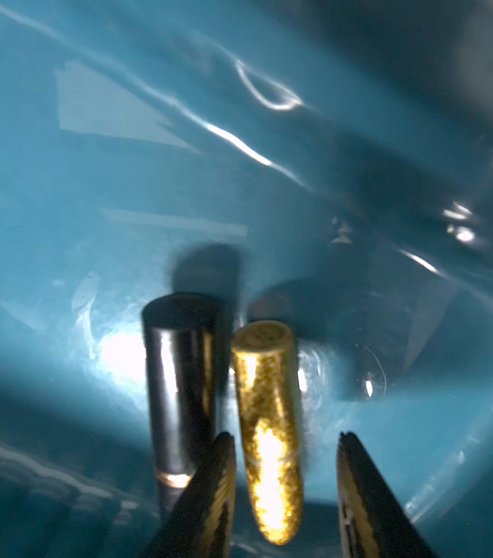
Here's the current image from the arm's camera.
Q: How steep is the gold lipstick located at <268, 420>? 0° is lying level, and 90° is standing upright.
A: 1°.
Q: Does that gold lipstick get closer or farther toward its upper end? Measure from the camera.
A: Closer.
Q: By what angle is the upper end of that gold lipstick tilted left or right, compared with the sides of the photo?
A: 4° left.
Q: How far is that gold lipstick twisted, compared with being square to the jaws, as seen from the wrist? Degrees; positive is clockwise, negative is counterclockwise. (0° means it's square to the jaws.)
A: -3
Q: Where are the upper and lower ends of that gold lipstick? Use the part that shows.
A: <261, 321> and <277, 545>
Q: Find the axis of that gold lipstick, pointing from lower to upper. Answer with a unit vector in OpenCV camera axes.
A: (-0.09, -0.94, -0.34)
